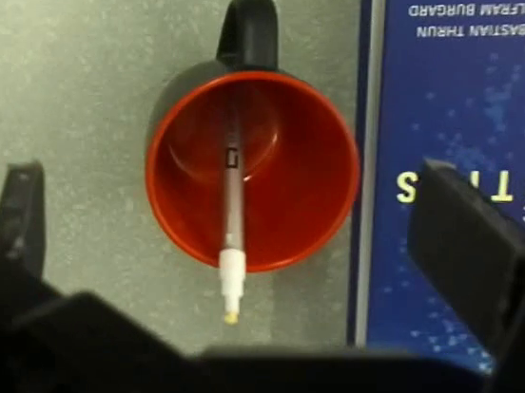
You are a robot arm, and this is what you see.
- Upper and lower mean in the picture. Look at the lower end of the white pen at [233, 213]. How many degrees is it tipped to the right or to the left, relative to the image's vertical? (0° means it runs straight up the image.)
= 1 deg to the left
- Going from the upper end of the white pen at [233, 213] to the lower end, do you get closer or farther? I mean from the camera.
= closer
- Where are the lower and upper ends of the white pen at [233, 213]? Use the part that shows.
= [231, 324] and [234, 106]
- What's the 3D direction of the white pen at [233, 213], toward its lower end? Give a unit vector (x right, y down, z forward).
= x=0.00, y=0.87, z=-0.50
